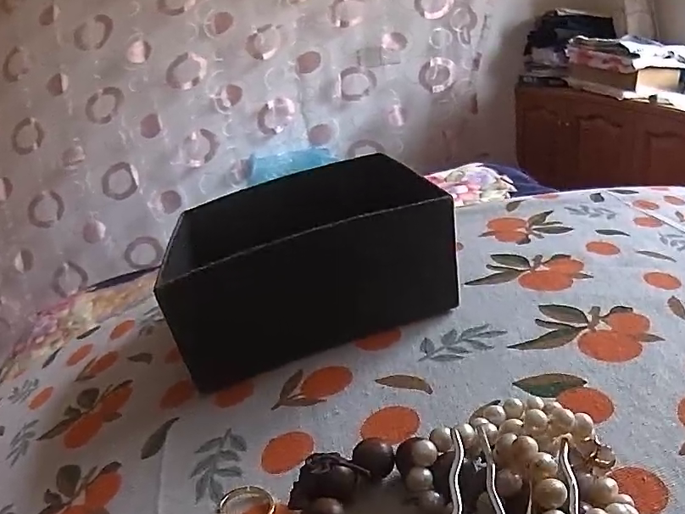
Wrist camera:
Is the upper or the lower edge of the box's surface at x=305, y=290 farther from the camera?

the lower edge

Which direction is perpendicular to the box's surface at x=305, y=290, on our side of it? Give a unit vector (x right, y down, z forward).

x=0.20, y=0.34, z=-0.92

